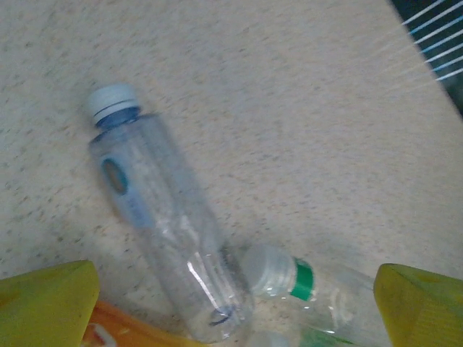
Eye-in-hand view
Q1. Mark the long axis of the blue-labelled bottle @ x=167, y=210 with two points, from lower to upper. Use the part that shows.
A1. x=233, y=333 and x=102, y=88

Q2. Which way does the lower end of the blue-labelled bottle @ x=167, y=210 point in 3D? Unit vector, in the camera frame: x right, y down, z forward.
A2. x=0.46, y=0.89, z=0.07

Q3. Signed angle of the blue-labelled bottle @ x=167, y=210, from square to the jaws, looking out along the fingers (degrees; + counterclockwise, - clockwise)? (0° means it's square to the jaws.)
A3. 29

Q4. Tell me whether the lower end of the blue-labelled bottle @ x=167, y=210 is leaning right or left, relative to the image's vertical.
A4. Right.

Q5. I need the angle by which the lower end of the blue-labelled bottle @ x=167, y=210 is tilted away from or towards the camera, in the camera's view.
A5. Away by 5°.

